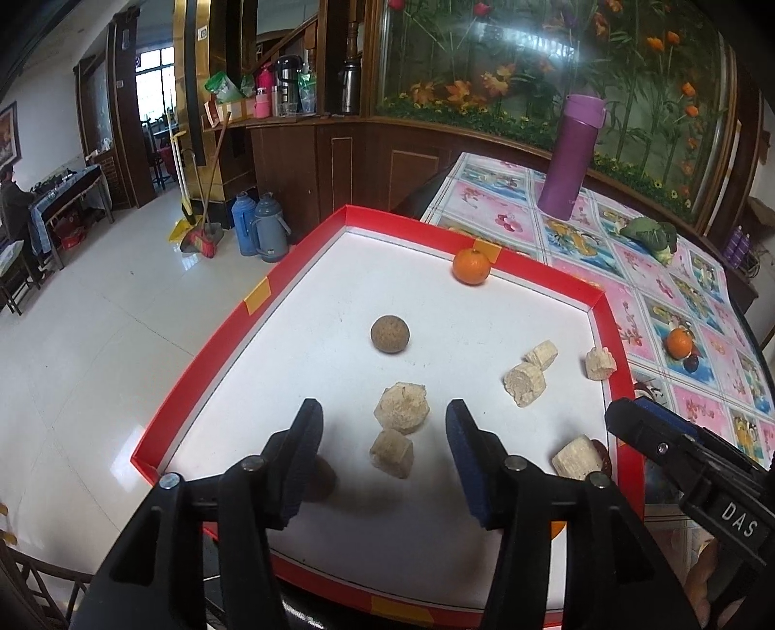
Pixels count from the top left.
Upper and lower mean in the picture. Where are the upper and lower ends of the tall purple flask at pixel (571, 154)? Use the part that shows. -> (587, 92) and (550, 215)
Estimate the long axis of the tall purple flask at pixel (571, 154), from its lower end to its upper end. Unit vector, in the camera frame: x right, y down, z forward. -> (0.07, -0.70, -0.71)
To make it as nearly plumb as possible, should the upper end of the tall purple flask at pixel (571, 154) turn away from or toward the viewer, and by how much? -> Turn it 1° away from the viewer.
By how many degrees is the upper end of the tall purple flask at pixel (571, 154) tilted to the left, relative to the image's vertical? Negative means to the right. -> -17
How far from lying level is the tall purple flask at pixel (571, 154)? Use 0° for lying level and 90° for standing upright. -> 88°.
